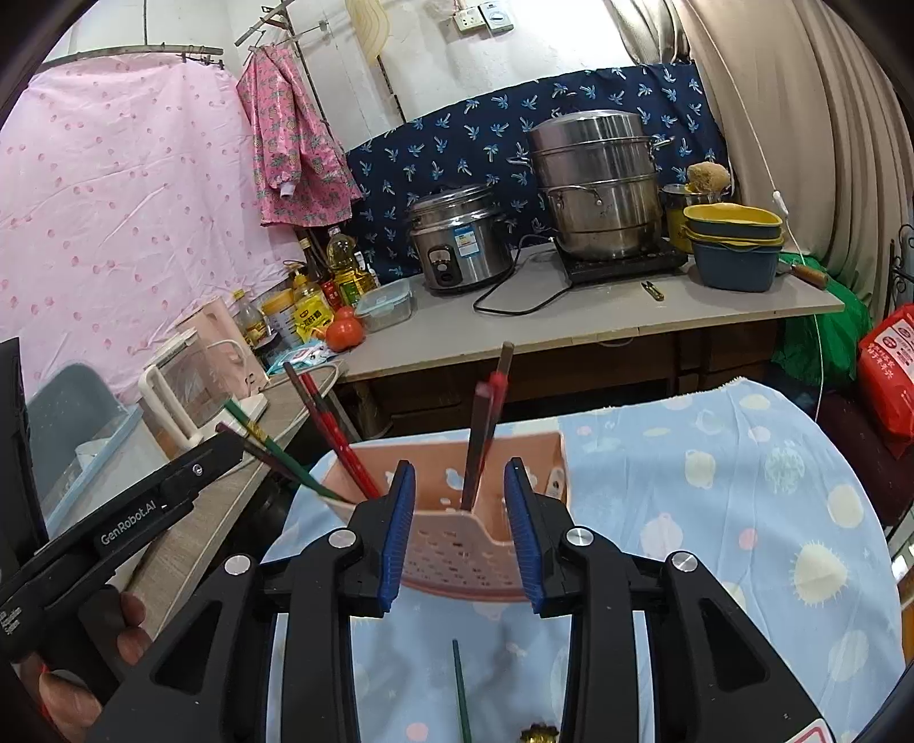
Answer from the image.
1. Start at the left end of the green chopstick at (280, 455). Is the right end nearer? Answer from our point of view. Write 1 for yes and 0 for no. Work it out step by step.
Ends: right (338, 504); left (226, 401)
Axis, left to right (right, down, forward): (0.48, 0.72, 0.50)
Result: 0
